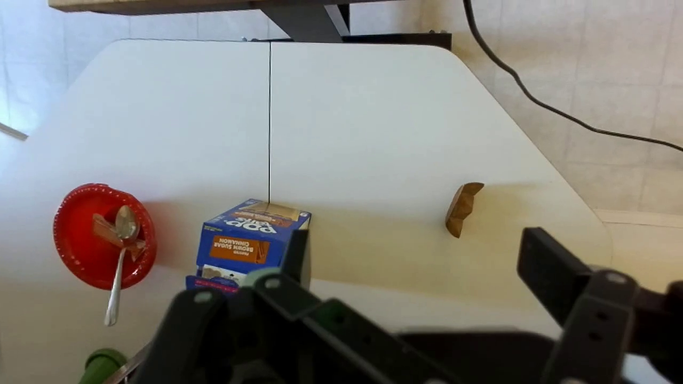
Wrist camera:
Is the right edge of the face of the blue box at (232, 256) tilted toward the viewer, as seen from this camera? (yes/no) Yes
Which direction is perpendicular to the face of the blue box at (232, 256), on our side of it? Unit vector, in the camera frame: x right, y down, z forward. [-0.08, -0.09, -0.99]
